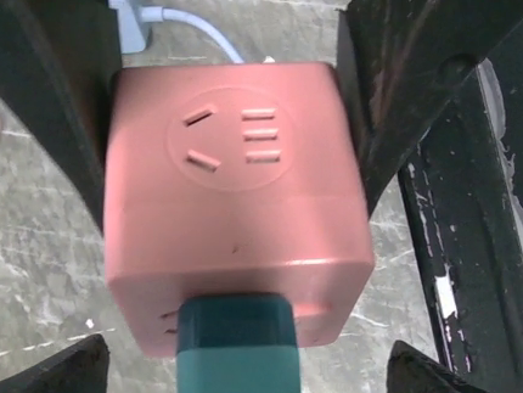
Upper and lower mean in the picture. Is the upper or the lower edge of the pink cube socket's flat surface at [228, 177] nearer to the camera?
lower

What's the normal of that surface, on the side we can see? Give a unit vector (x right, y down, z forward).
(0.03, -0.52, -0.85)

